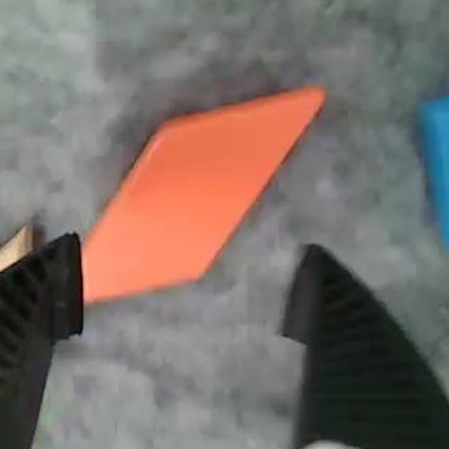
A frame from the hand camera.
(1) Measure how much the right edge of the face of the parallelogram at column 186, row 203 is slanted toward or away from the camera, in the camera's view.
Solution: 6° away from the camera.
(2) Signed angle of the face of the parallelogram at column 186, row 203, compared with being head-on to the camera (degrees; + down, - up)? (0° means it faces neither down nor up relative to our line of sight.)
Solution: 25
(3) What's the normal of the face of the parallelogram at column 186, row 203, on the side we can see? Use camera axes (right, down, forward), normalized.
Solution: x=0.14, y=0.44, z=-0.88
